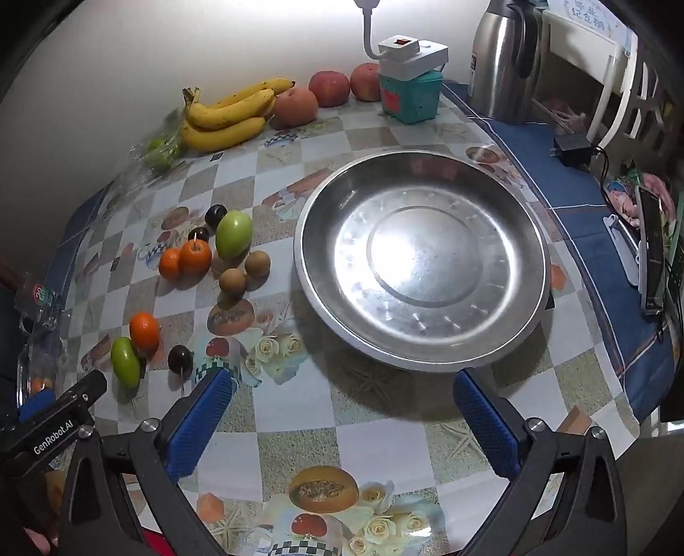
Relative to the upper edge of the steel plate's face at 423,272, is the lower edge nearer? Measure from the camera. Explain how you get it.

Normal (right, down, forward): (-0.12, -0.46, -0.88)
Result: Yes

